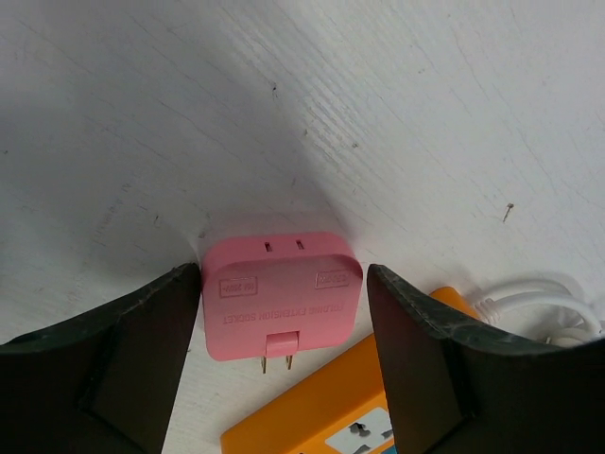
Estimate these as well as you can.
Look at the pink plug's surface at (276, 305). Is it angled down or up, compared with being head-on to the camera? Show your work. Normal (right, down, forward): (0.24, 0.44, -0.87)
Result: down
